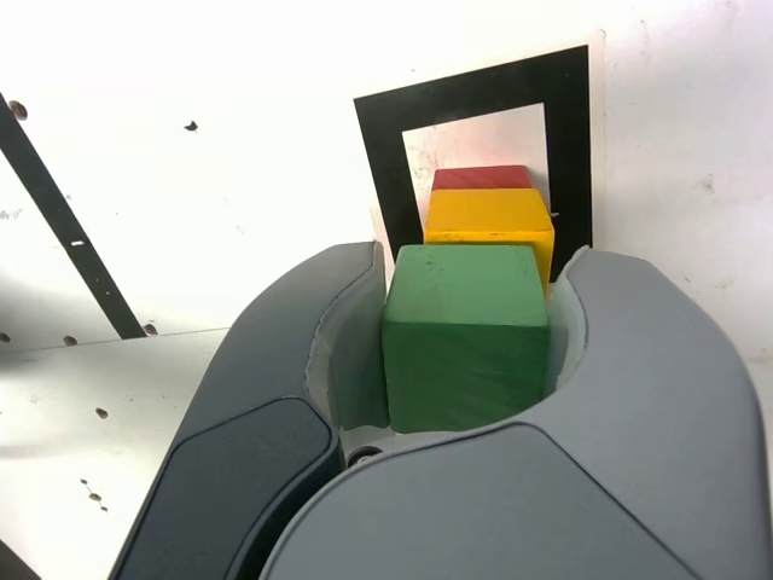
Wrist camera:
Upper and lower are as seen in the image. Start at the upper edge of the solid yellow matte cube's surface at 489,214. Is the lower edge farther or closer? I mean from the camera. closer
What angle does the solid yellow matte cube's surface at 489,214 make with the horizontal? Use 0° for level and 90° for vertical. 89 degrees
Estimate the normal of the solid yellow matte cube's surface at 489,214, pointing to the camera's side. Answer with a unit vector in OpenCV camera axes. [-0.07, -0.85, -0.52]
